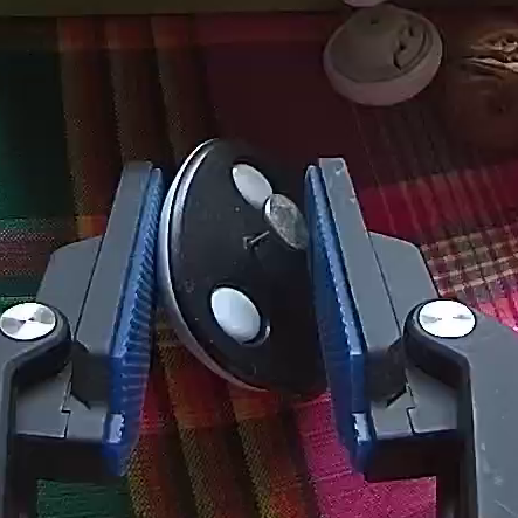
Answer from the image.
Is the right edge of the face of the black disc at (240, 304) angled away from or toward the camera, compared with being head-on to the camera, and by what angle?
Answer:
27 degrees away from the camera.
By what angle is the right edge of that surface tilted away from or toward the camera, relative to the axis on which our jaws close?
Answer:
25 degrees away from the camera.
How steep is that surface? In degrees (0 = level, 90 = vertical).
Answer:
16 degrees.
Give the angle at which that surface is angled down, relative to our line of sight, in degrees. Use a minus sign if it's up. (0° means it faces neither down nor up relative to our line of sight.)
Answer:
-3
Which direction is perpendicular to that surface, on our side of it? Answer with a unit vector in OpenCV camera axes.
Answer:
(0.47, -0.11, -0.87)
